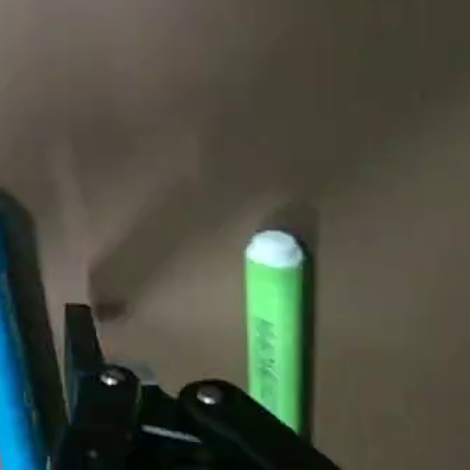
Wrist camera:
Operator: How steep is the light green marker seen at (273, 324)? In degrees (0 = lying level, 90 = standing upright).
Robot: 1°
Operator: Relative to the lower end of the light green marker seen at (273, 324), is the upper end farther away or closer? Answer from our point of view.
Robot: closer
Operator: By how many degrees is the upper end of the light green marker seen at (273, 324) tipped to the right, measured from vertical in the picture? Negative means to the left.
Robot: -2
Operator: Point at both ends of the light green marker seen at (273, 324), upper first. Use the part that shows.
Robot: (270, 230) and (278, 428)
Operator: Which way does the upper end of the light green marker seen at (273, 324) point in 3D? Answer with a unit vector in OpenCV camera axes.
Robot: [-0.03, -0.88, -0.47]
